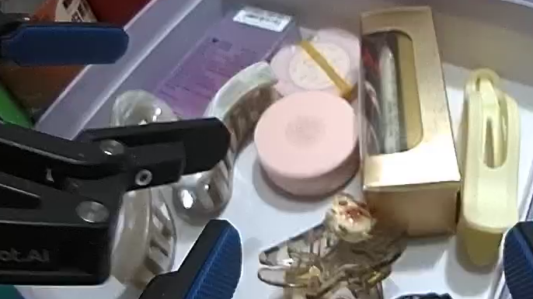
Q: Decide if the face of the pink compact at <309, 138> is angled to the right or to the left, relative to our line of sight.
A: left
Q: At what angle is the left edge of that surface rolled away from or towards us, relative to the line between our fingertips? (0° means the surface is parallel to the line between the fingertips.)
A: 5° away
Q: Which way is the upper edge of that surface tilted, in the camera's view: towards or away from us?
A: away
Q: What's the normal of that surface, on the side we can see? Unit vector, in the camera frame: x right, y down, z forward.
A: x=-0.26, y=-0.50, z=-0.82
